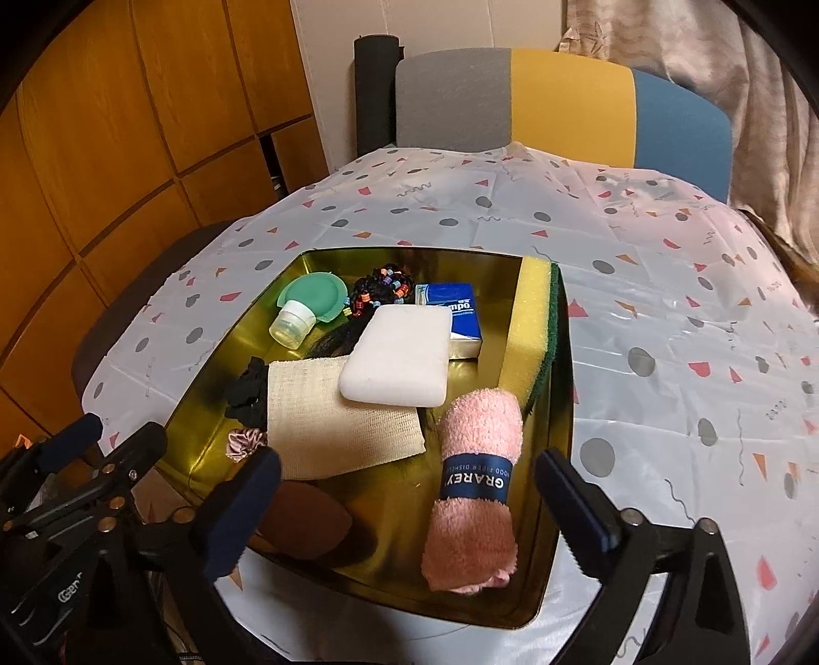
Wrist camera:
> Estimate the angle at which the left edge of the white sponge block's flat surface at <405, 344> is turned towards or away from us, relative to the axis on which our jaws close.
1° away from us
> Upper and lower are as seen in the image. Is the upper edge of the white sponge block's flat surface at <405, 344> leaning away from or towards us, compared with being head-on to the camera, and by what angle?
58° away from us
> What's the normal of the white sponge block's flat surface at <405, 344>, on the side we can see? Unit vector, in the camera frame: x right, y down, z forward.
(-0.01, -0.86, -0.50)
